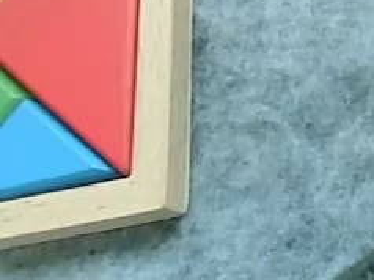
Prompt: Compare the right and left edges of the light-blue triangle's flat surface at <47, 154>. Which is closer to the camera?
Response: Right

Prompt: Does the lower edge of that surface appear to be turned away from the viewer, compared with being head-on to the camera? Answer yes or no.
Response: No

